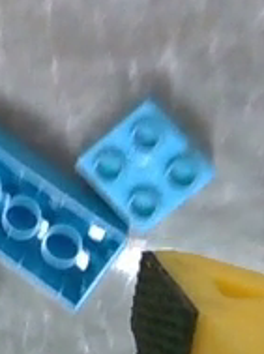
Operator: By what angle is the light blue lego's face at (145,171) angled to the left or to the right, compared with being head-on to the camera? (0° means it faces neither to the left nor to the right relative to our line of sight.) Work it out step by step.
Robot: Normal (right, down, forward): x=-0.03, y=0.27, z=-0.96
Result: 1° to the left.
